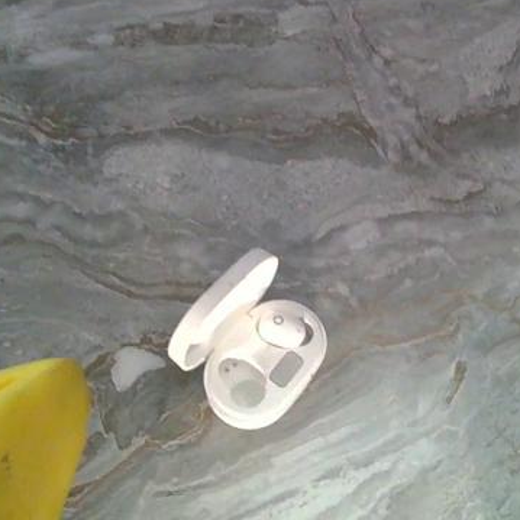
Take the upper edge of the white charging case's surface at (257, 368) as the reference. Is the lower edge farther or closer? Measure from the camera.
closer
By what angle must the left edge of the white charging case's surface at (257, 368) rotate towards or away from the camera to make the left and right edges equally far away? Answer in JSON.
{"turn": "away", "degrees": 3}
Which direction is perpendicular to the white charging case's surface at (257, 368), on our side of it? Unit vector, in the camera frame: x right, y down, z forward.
x=0.05, y=-0.56, z=-0.82
